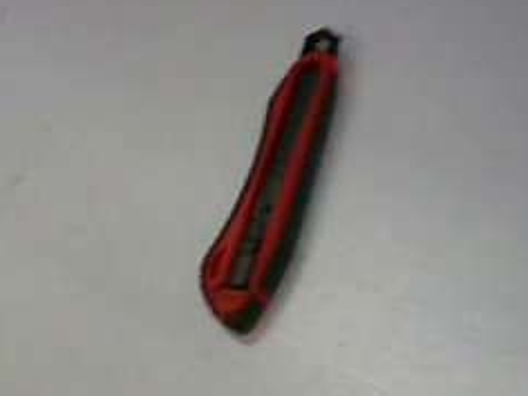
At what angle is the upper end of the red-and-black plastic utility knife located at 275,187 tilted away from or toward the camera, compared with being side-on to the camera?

away by 25 deg

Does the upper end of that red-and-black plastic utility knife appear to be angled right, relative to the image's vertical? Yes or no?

yes

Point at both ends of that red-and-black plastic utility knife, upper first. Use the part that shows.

329,30 and 226,328

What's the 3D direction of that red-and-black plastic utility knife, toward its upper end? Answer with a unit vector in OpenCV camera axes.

(0.29, -0.87, 0.40)

